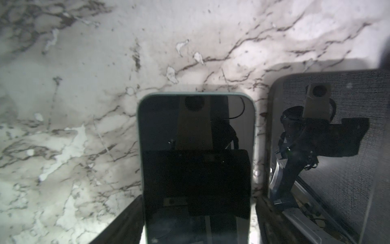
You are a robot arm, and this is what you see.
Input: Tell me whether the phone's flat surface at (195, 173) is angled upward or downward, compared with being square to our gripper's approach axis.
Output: up
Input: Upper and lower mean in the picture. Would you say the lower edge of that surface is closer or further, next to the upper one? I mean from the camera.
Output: further
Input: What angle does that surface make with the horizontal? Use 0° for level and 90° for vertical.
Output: 2°
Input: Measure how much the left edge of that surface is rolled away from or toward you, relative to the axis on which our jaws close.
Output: toward by 2°
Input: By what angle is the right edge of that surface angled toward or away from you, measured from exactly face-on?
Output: away by 1°
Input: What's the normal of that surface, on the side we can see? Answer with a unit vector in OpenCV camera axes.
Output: [0.00, 0.13, -0.99]
